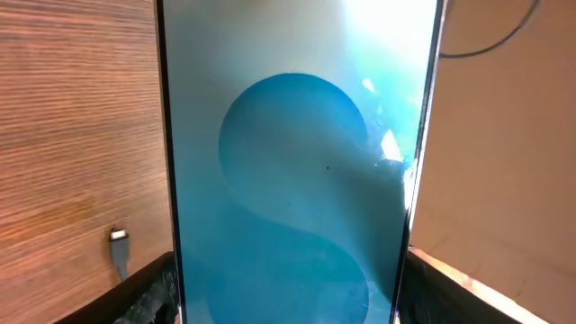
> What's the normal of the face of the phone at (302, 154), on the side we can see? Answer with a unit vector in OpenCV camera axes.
[0.03, 0.25, -0.97]
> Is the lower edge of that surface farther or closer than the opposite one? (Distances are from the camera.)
farther
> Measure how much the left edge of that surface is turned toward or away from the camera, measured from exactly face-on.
4 degrees toward the camera
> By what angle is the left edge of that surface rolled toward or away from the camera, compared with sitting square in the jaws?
2 degrees toward the camera
